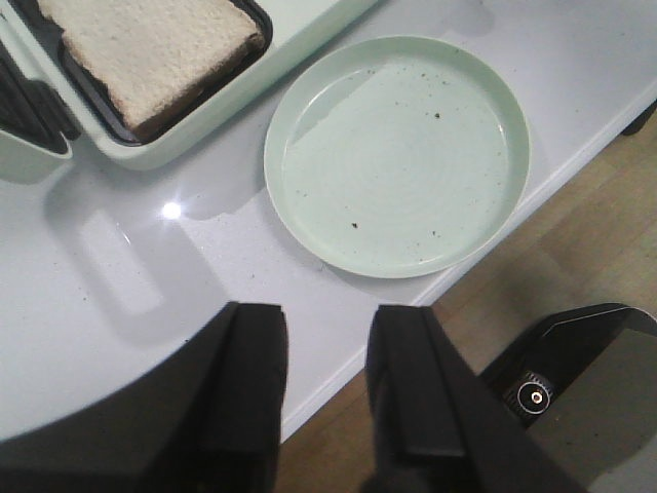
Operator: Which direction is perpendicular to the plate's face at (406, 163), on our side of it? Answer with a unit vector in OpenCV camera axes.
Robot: [-0.14, -0.24, -0.96]
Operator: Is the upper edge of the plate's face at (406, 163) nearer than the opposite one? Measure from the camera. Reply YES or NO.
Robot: NO
